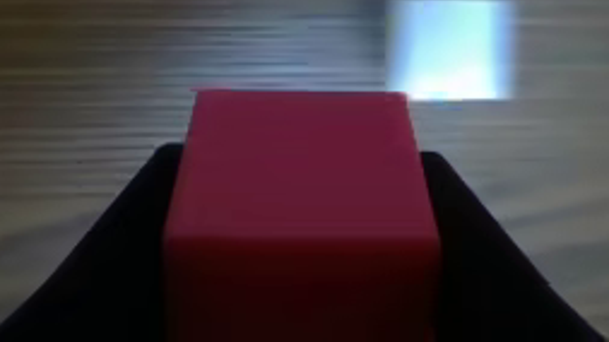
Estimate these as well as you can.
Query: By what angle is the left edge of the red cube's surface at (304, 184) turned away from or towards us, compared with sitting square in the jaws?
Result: 2 degrees towards
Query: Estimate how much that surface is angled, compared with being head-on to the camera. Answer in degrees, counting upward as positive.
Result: 51
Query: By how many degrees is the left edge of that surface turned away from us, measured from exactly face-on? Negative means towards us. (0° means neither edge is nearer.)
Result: -3
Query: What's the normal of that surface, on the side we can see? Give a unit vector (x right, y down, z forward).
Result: x=0.03, y=-0.79, z=-0.61
